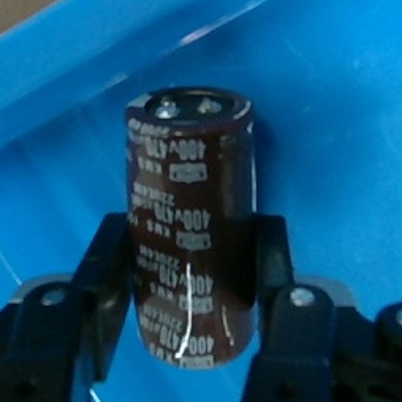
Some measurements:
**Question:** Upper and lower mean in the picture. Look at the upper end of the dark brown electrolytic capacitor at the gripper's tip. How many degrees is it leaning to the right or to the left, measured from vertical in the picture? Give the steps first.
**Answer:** Ends: upper (x=184, y=88); lower (x=201, y=368)
Result: 4° to the left

